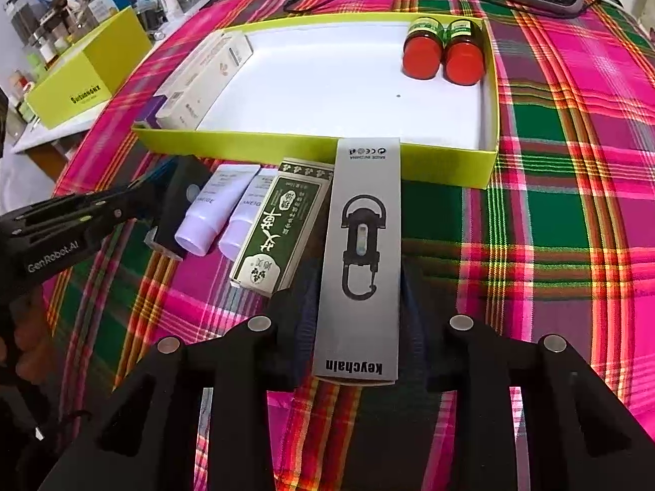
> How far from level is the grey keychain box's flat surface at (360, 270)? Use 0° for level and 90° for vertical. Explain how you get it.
Normal (right, down, forward): (-0.20, -0.38, -0.91)
Up: (-0.25, -0.39, -0.89)
Result: 3°.
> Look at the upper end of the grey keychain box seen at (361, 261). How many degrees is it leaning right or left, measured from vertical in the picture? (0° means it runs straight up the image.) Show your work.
Ends: upper (368, 137); lower (353, 384)
Result: 3° right.
